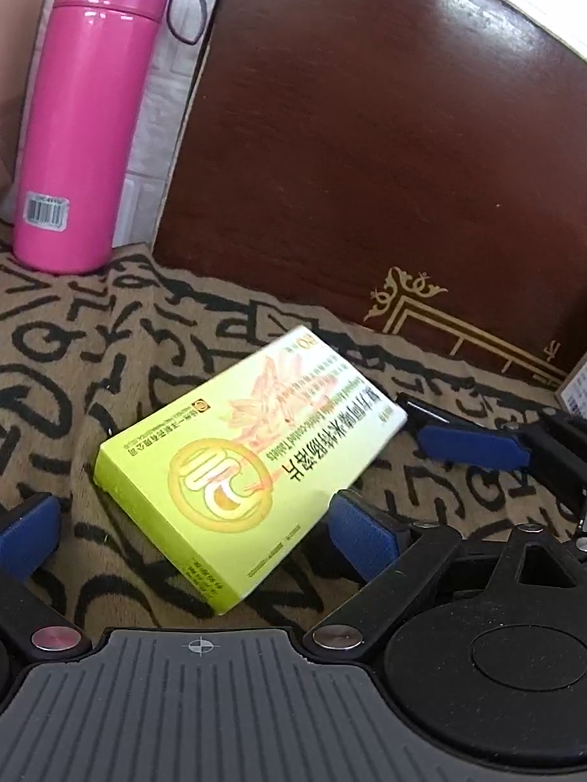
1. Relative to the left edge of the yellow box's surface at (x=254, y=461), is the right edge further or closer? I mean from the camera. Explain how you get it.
Normal (right, down, forward): x=0.39, y=-0.63, z=-0.67
Result: further
